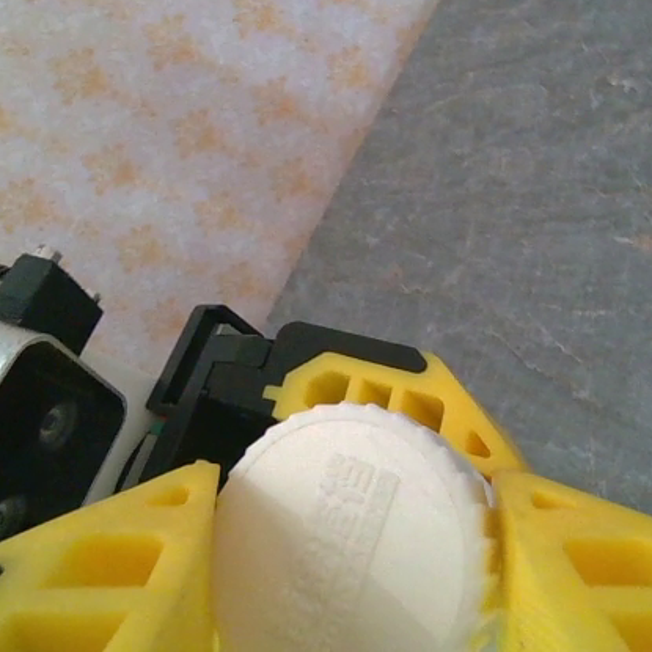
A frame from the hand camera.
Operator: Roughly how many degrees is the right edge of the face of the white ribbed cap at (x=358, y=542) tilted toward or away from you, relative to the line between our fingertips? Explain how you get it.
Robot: Normal (right, down, forward): x=-0.21, y=-0.31, z=-0.93
Line between the fingertips: x=1.00, y=0.00, z=-0.06
Result: 8° toward
